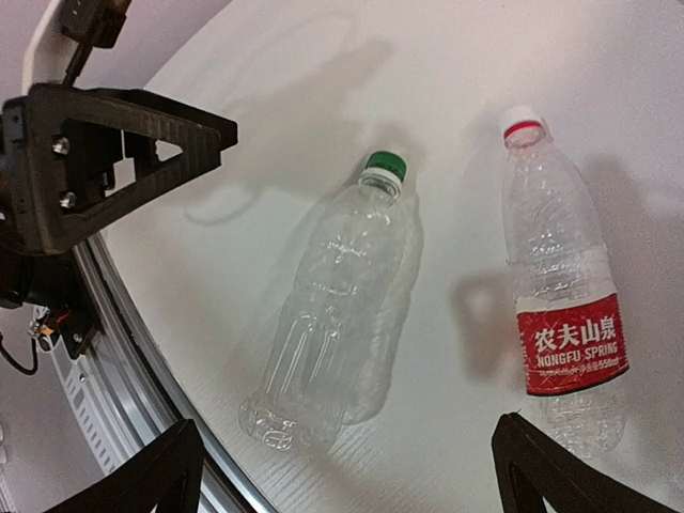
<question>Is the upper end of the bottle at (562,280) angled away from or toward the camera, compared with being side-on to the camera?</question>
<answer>Away</answer>
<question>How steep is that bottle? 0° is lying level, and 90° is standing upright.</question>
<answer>6°</answer>
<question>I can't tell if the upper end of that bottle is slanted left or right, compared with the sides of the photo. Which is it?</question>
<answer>Left</answer>
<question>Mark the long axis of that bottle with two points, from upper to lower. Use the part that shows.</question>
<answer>(512,108) and (582,459)</answer>
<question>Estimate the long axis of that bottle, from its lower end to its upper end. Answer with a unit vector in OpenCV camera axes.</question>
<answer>(-0.02, -0.93, 0.37)</answer>
